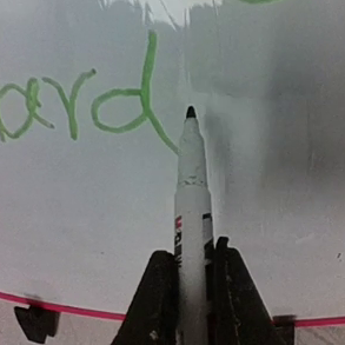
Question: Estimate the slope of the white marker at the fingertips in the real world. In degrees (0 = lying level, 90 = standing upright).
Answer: 24°

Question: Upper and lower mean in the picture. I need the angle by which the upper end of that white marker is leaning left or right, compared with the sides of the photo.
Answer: left by 1°

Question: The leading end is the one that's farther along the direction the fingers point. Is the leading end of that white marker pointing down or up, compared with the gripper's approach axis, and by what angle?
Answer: up by 3°

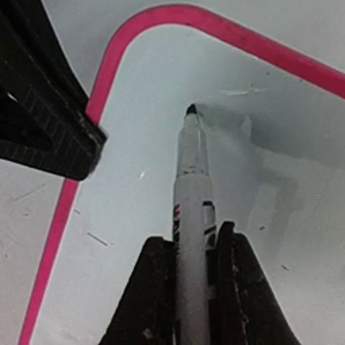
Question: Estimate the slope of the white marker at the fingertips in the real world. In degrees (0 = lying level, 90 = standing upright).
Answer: 30°

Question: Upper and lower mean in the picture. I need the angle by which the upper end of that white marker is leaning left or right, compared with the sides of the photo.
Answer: 0°

